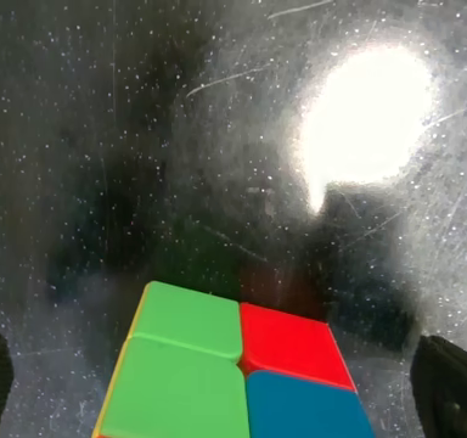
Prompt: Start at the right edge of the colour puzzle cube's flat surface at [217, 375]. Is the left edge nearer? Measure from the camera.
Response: yes

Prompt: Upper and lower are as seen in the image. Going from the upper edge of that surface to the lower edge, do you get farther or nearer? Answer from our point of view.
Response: nearer

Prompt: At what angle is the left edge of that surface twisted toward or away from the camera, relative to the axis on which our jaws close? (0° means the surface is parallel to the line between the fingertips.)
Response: toward the camera by 13 degrees

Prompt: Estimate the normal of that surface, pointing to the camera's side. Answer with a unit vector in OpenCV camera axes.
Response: x=0.28, y=-0.90, z=-0.34

